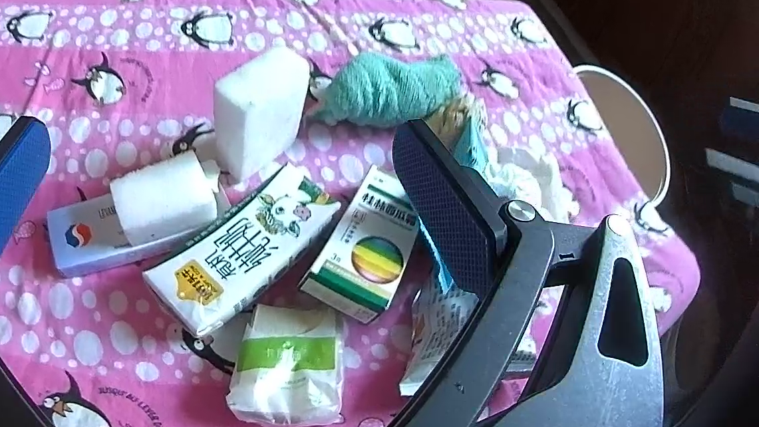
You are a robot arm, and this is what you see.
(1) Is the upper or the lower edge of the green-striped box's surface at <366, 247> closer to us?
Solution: Lower.
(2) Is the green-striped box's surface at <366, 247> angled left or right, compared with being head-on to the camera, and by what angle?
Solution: 25° right.
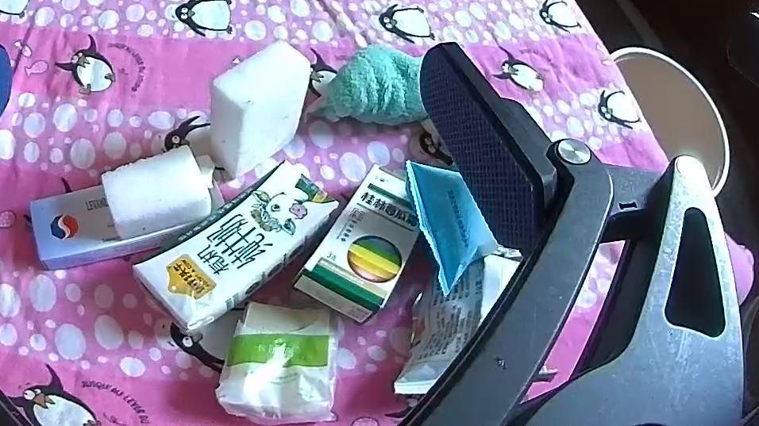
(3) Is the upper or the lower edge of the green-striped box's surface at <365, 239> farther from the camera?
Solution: Upper.
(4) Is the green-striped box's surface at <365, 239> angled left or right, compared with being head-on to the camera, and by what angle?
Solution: 24° right.
